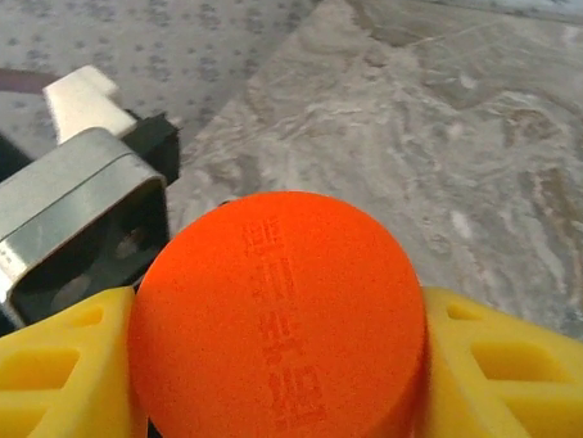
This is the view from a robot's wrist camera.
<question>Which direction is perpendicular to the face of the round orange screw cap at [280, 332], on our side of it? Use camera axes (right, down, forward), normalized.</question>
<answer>(-0.05, -0.49, -0.87)</answer>
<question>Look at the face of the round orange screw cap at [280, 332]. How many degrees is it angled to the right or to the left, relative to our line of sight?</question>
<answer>to the left by 4°</answer>
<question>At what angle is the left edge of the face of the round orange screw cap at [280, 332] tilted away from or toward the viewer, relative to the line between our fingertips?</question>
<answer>away from the viewer by 4°</answer>
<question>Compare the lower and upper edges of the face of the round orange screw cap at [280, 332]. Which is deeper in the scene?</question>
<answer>the upper edge</answer>
